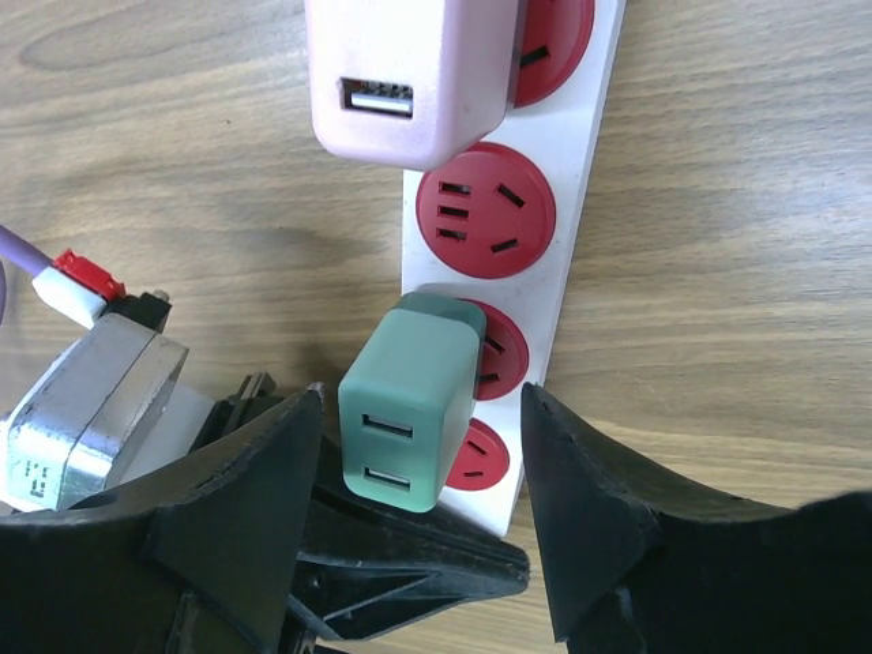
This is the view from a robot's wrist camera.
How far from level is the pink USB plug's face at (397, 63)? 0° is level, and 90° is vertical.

3°

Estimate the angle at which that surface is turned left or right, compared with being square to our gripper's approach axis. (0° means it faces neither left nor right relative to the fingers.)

Left by 16°

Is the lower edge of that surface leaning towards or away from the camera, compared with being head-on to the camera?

Away from the camera

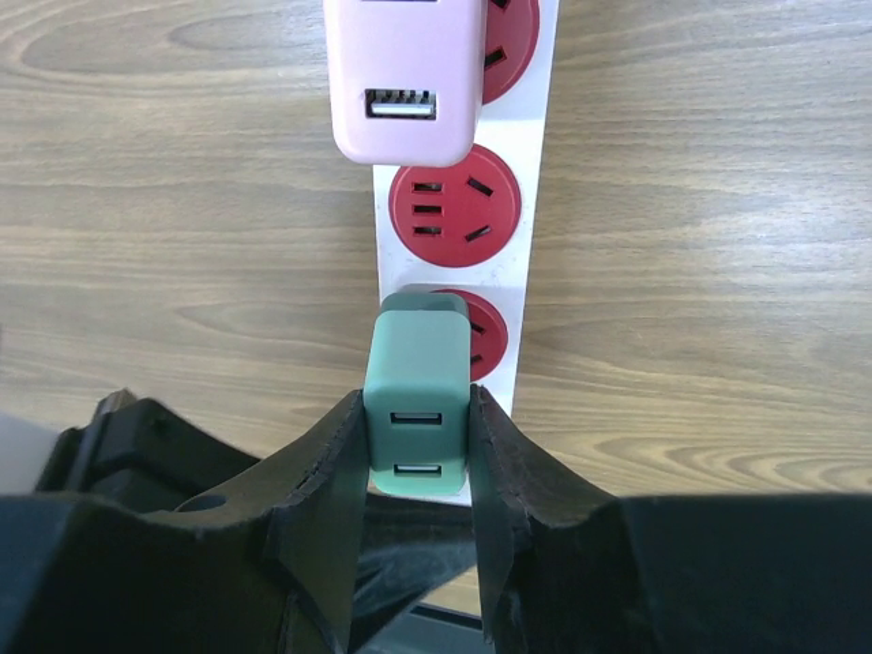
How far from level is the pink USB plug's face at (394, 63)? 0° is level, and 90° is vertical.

16°

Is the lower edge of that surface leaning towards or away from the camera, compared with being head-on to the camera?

Away from the camera

